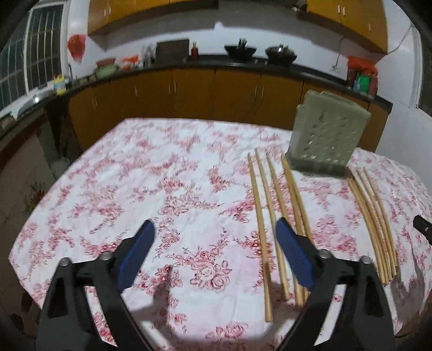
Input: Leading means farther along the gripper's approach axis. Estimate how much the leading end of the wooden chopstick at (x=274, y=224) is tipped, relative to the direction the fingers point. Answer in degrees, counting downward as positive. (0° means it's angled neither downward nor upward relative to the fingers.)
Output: -25
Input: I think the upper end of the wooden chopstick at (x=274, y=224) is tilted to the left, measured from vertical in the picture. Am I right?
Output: yep
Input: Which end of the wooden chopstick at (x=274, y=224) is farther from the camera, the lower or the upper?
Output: upper
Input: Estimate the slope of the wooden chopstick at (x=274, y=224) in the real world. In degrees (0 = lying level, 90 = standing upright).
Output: 0 degrees
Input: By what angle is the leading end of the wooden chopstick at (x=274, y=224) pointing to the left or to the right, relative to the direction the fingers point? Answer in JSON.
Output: {"direction": "right", "degrees": 3}
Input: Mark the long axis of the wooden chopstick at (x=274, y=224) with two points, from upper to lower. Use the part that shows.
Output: (x=255, y=149) and (x=285, y=300)
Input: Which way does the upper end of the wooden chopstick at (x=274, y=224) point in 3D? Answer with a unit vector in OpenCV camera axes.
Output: [0.05, -0.64, 0.76]
